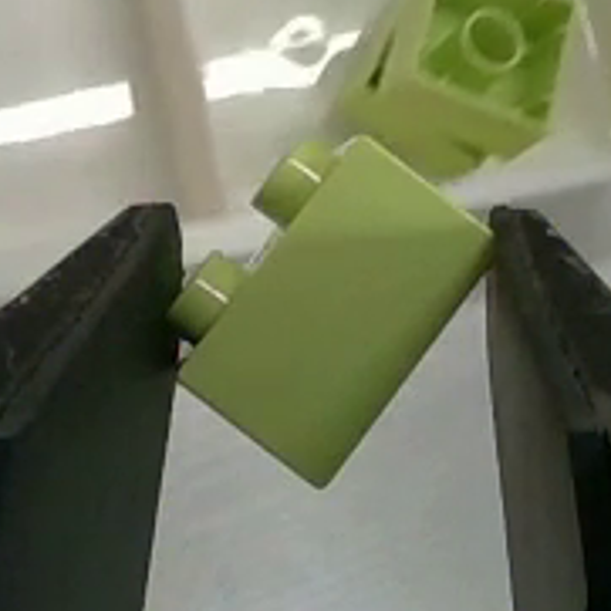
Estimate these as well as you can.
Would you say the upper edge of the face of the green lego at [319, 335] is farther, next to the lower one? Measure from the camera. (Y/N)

N

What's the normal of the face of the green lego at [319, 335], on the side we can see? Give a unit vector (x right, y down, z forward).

[0.01, 0.12, -0.99]

